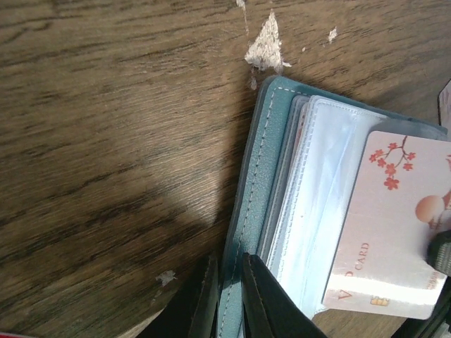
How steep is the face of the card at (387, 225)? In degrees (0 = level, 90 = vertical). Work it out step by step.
Normal (right, down, forward): (0.15, 0.27, -0.95)
Up: (0.54, 0.27, -0.79)
Result: 24 degrees
